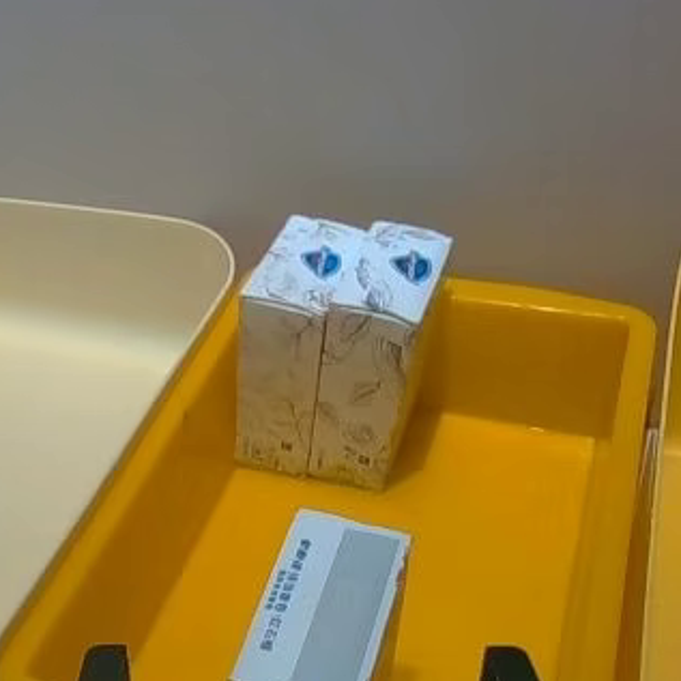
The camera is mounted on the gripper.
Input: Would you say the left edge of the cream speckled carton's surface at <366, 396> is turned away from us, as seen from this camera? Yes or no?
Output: Yes.
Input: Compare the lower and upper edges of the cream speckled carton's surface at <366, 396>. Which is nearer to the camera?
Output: The upper edge.
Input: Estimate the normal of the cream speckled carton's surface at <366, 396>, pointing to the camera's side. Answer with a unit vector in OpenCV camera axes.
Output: (-0.26, 0.60, -0.76)
